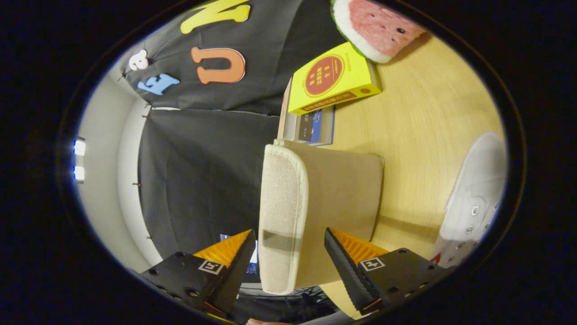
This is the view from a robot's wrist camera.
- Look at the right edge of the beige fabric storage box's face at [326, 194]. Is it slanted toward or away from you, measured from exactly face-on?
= away from me
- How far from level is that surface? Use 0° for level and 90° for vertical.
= 79°
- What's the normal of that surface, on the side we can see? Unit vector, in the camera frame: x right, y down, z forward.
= [0.39, -0.06, -0.92]
